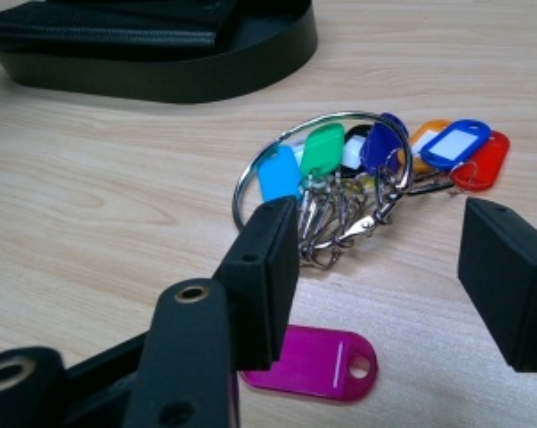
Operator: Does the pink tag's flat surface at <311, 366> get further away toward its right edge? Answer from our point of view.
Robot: no
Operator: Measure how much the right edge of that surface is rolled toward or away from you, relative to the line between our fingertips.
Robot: toward me by 9°
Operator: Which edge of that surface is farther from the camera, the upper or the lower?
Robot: the upper edge
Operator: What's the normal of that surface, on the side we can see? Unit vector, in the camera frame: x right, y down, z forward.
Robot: x=-0.32, y=-0.49, z=-0.81
